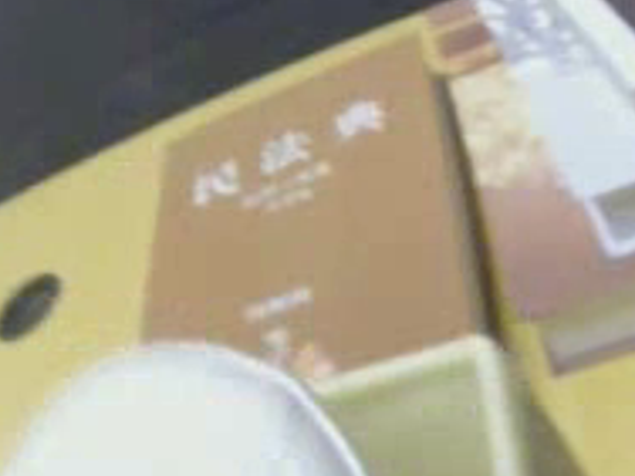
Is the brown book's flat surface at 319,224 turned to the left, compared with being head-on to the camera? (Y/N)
Y
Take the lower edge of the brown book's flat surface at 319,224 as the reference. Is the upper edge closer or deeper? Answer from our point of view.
Deeper
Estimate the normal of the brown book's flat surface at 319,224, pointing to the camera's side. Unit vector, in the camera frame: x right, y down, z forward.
x=-0.54, y=-0.64, z=-0.54
